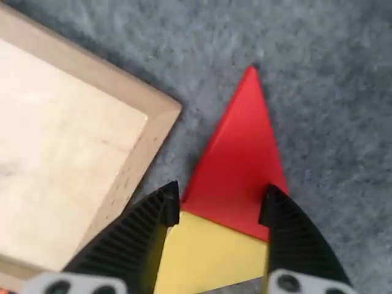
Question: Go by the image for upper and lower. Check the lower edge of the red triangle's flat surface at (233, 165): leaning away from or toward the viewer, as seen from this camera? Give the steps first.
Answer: Normal (right, down, forward): (0.05, 0.39, -0.92)
Result: Away.

